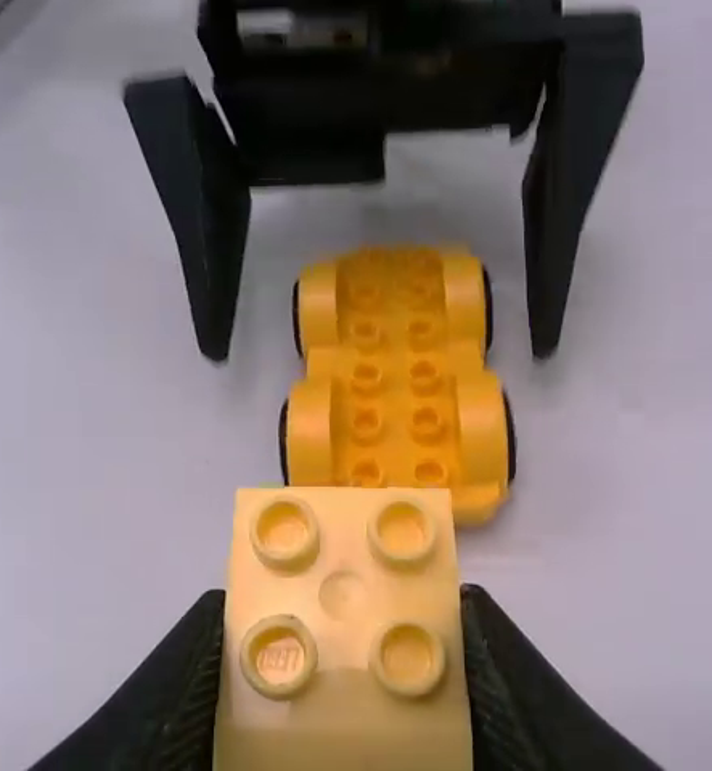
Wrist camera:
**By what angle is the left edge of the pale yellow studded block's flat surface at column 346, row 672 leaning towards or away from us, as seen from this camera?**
0°.

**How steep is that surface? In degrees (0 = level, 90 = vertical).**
12°.

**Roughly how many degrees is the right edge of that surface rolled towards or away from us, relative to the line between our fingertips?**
0°.

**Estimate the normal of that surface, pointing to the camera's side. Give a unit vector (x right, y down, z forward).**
[0.01, -0.44, -0.90]

